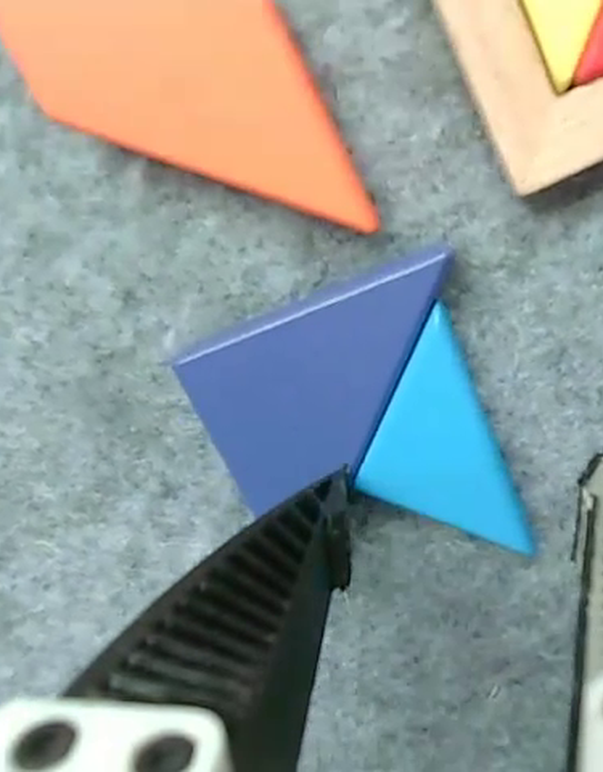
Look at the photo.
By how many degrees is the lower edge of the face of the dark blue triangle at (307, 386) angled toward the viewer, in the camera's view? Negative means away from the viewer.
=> -21
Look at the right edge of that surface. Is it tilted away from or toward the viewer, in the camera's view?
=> toward the viewer
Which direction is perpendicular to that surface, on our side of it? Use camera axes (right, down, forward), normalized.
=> [-0.15, 0.36, -0.92]
